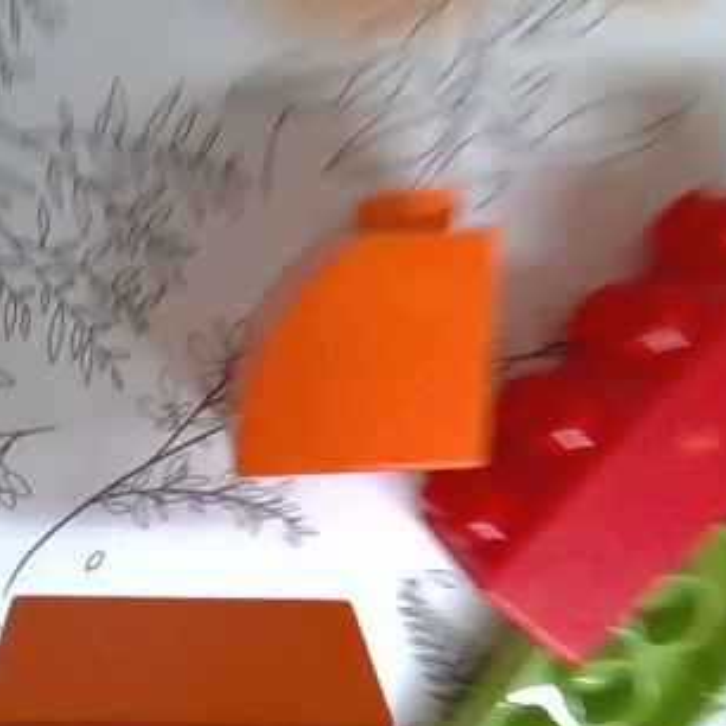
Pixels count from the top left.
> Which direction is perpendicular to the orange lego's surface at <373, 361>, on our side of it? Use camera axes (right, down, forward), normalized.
x=0.17, y=0.12, z=-0.98
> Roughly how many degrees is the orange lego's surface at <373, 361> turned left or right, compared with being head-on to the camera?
10° right
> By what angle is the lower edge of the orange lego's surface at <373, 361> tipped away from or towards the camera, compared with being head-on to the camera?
7° away
